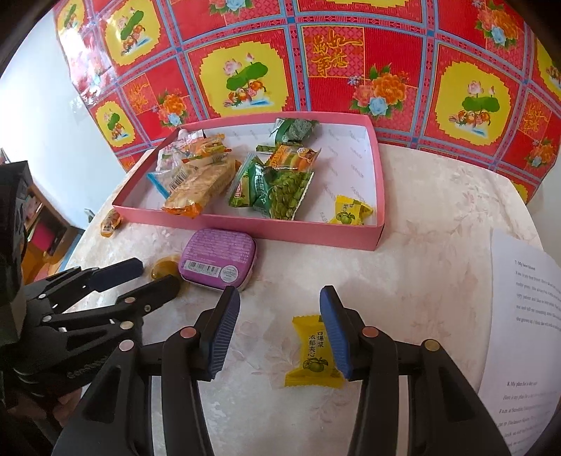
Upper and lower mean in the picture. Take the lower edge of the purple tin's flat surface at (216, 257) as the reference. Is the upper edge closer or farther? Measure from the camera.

farther

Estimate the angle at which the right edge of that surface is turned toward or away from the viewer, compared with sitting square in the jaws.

toward by 6°

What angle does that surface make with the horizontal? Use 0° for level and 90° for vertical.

3°

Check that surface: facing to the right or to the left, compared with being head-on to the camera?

left

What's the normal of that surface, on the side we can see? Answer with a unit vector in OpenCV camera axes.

[-0.11, -0.62, -0.78]

